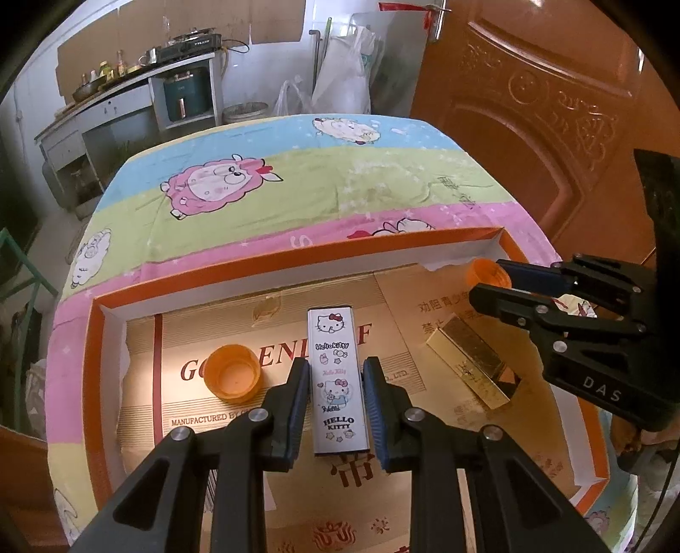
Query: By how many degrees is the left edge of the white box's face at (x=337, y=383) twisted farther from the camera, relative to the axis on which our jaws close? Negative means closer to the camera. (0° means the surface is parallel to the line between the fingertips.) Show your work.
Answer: Normal (right, down, forward): (0.06, -0.65, -0.76)
Line between the fingertips: (1.00, 0.01, 0.02)
Result: -2
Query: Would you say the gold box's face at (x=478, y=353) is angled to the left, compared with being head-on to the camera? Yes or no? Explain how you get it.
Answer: Normal (right, down, forward): (0.08, -0.63, -0.78)
Result: no
